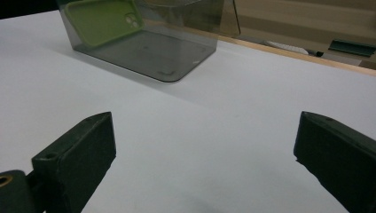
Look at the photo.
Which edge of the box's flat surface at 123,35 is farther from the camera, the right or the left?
left
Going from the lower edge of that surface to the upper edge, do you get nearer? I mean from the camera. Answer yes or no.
yes
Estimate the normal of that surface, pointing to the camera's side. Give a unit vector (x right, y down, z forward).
(-0.49, 0.53, -0.69)
